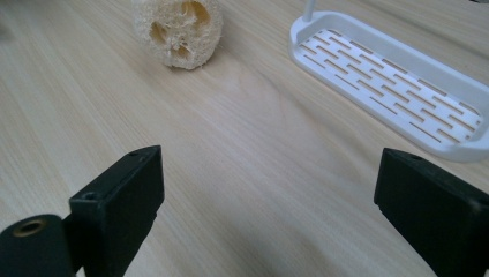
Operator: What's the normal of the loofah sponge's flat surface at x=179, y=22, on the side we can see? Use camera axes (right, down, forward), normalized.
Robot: x=0.30, y=0.64, z=-0.71
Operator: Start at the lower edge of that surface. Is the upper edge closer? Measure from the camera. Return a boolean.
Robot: true
